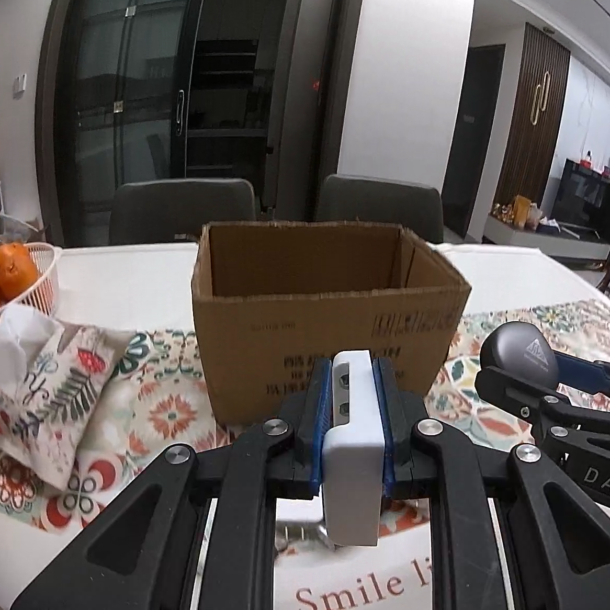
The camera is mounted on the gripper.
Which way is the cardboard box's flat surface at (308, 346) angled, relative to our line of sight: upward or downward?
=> Down.
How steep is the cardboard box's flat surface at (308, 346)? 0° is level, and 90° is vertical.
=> 89°.
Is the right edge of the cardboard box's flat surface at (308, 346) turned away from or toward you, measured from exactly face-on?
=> Away.
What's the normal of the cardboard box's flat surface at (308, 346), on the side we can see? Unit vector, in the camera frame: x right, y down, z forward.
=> (0.19, 0.57, -0.80)
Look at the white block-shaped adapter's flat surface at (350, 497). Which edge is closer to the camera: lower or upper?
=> Upper.
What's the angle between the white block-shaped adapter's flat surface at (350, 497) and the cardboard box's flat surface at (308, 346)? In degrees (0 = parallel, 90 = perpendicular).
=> 23°.
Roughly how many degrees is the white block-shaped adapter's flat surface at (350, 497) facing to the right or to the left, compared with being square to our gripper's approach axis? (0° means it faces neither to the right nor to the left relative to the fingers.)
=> 0°.
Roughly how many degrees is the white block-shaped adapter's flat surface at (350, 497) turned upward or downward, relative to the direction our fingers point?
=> Down by 2°.
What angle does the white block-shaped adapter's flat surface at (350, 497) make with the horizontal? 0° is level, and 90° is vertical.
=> 78°.
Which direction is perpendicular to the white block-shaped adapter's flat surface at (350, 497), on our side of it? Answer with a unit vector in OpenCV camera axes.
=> (-0.13, 0.35, -0.93)
